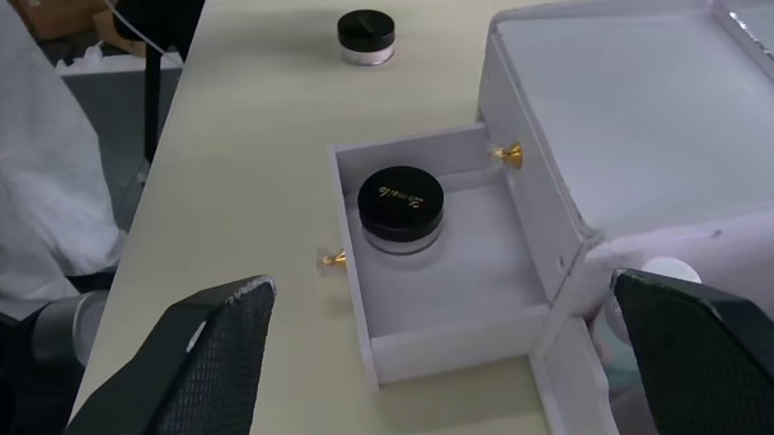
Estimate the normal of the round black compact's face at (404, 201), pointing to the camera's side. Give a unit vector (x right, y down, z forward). x=-0.05, y=-0.56, z=-0.83
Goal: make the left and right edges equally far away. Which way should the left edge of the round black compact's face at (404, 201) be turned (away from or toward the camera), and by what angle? turn it toward the camera by 2°
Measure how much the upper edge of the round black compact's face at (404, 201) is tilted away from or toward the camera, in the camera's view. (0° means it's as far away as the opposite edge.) away from the camera by 36°
